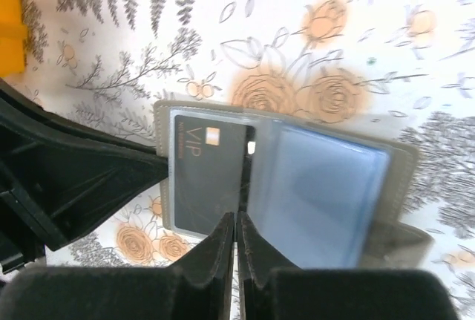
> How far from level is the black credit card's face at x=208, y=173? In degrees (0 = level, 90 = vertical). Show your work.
Normal (right, down, forward): [-0.28, 0.28, -0.92]
Up: [-0.35, 0.29, -0.89]
Result: 4°.
